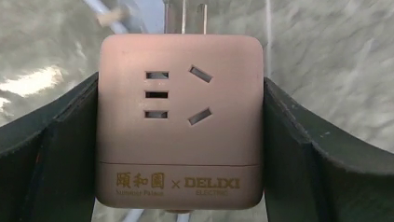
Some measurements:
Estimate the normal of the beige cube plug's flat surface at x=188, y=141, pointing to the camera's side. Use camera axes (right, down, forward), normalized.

[0.03, 0.03, -1.00]

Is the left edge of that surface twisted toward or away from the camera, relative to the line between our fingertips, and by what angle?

2° toward

